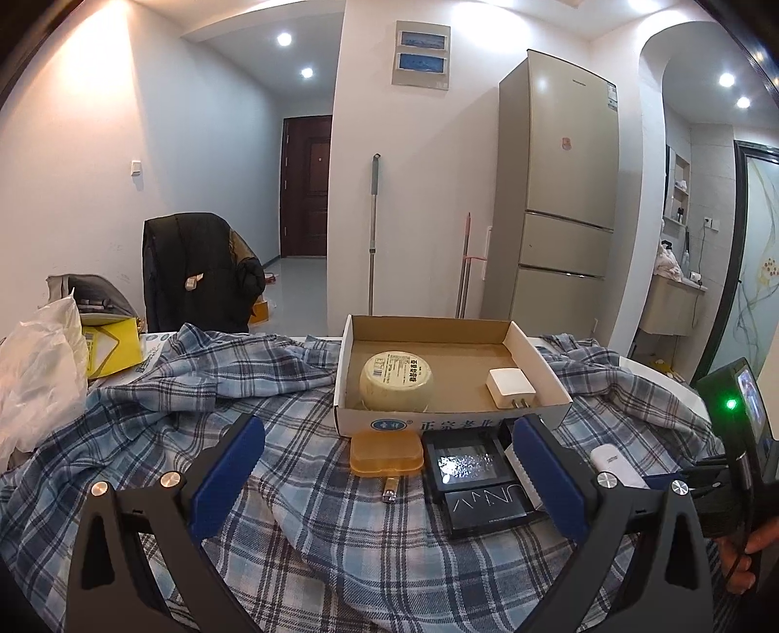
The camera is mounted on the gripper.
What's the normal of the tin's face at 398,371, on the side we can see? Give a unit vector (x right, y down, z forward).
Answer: (0.06, -0.89, -0.44)
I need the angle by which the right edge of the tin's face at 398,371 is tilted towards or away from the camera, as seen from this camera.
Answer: 8° away
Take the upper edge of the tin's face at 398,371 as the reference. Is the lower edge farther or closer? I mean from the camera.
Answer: closer
